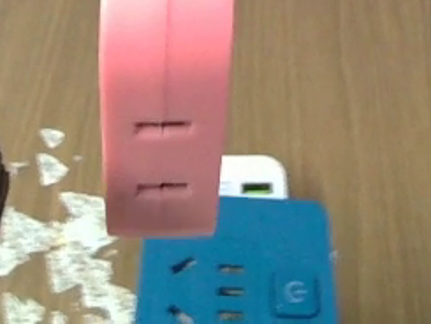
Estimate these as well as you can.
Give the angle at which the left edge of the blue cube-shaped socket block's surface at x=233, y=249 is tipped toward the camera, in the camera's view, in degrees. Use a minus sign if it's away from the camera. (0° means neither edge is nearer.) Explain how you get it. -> Normal (right, down, forward): [0.08, -0.50, -0.86]
Result: 6
